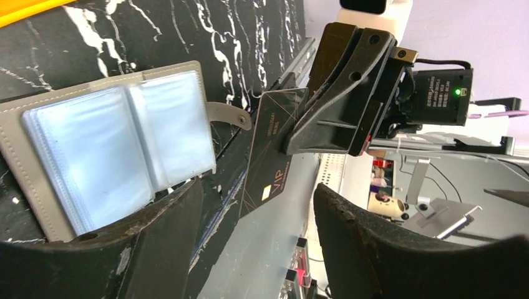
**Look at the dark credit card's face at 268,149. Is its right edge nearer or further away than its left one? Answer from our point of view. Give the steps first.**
Normal (right, down, forward): (0.74, 0.38, -0.56)
Result: further away

